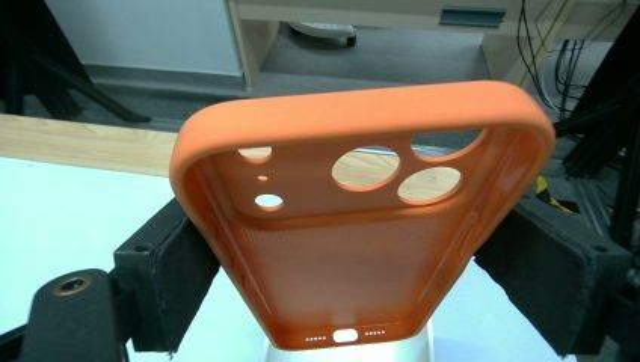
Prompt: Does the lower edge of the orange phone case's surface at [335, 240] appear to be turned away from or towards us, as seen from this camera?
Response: away

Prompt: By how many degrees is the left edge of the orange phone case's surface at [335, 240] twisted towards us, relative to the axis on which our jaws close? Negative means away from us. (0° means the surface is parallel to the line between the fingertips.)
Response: 3

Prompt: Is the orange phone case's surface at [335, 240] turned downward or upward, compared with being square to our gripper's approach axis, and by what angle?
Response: 30 degrees down

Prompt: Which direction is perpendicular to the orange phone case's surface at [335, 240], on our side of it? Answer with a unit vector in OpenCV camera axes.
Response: x=0.06, y=0.74, z=-0.67

